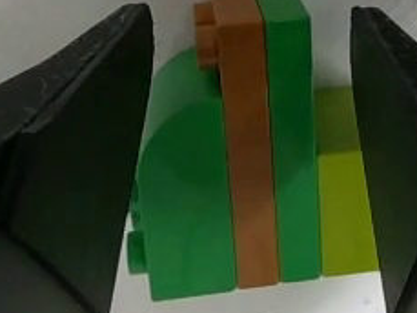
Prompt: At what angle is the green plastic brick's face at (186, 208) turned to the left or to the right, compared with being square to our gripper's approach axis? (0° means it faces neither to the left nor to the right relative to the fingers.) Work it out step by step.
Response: Normal (right, down, forward): [0.01, 0.52, -0.85]
Fingers: [0.04, -0.92, 0.38]
Result: To the right by 7 degrees.

